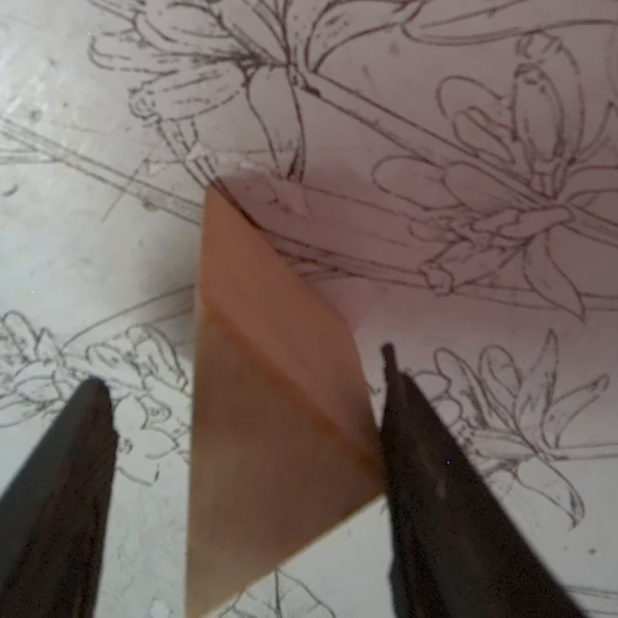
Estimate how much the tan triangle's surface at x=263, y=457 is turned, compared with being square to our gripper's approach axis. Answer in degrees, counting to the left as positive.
-2
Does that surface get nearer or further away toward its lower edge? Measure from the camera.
Further away
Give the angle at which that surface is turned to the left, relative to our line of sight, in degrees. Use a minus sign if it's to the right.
-3
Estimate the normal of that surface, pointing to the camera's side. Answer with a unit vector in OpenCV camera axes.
x=0.11, y=0.57, z=-0.81
